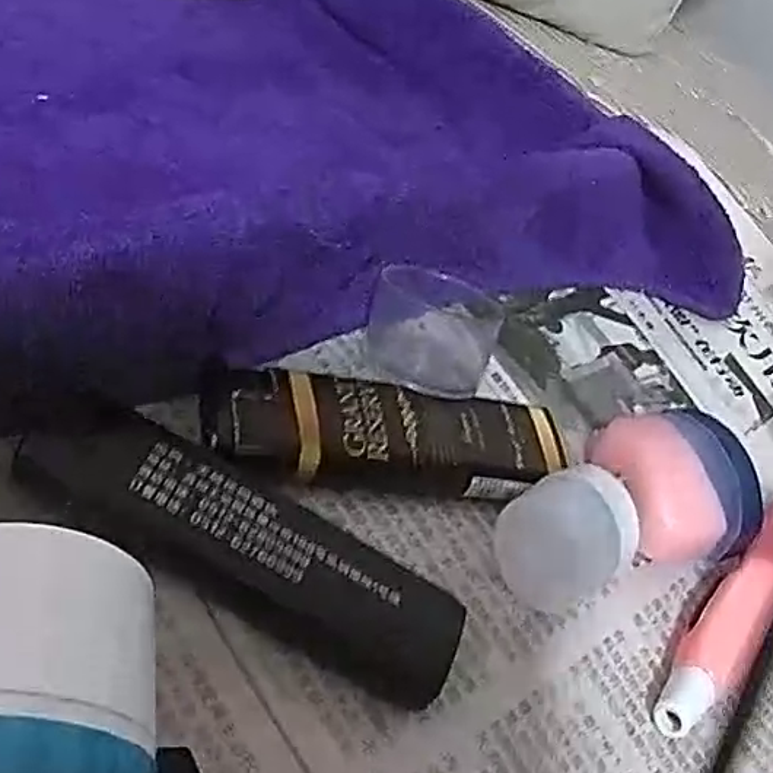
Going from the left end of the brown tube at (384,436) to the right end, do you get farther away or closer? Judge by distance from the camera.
farther away

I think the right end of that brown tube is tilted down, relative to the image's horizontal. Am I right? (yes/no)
yes

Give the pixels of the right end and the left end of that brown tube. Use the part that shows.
(567,468) and (199,409)

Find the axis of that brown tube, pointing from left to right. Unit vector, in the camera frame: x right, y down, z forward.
x=0.90, y=0.14, z=0.41

